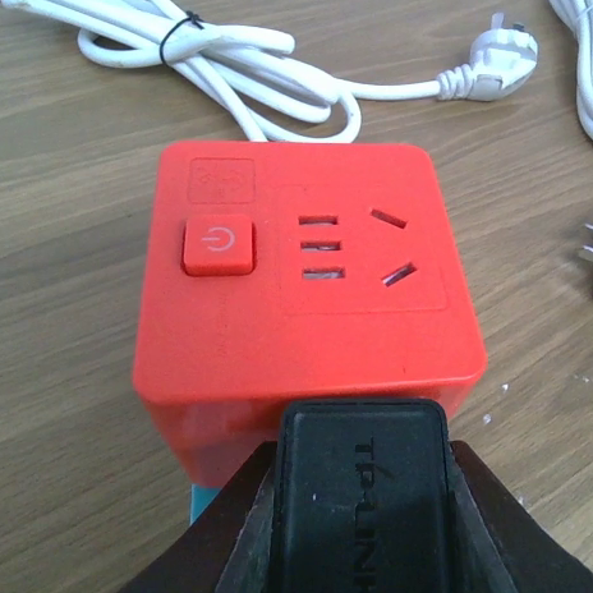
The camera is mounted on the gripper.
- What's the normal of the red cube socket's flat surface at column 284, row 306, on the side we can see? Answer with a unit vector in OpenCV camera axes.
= [0.01, -0.50, -0.87]
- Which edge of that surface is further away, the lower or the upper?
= upper
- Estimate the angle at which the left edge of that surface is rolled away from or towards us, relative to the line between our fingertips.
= towards by 8 degrees
